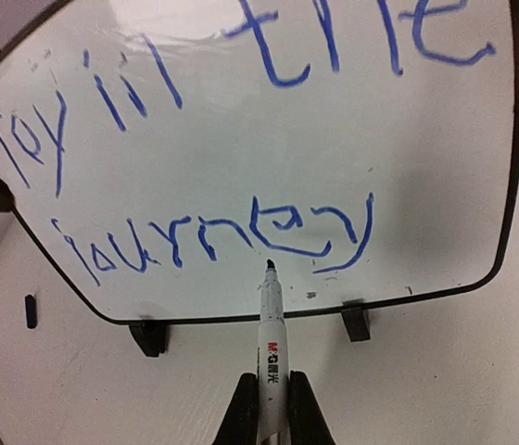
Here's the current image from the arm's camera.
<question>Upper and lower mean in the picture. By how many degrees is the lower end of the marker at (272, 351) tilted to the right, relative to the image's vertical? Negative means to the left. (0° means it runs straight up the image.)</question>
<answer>0</answer>
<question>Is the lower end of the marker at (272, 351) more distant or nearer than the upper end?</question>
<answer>nearer</answer>
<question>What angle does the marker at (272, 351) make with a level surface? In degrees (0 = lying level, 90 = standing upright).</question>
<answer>30°</answer>
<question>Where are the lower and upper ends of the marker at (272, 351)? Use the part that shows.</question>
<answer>(273, 443) and (272, 260)</answer>
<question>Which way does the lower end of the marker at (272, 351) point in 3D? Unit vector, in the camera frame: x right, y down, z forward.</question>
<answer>x=-0.03, y=0.48, z=-0.88</answer>
